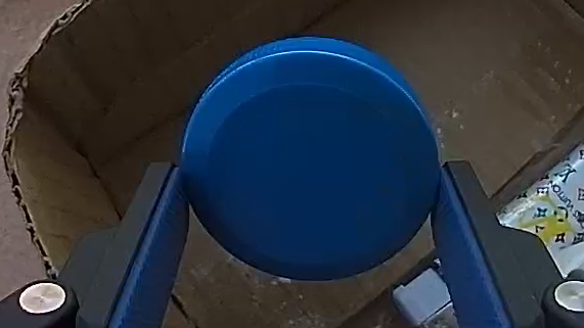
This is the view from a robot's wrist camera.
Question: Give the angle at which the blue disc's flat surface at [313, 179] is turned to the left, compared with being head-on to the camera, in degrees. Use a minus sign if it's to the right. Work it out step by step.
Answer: Normal (right, down, forward): (-0.09, 0.43, -0.90)
Result: 4

